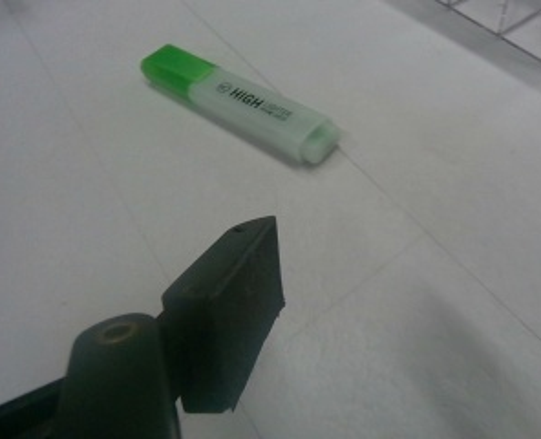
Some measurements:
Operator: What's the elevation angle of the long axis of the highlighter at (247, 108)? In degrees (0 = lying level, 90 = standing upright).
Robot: 0 degrees.
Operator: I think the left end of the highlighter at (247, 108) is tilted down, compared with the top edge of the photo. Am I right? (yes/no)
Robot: No.
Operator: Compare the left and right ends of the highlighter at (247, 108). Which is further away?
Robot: Left.
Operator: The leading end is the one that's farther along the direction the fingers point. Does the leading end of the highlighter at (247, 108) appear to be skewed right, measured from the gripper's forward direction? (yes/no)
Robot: No.
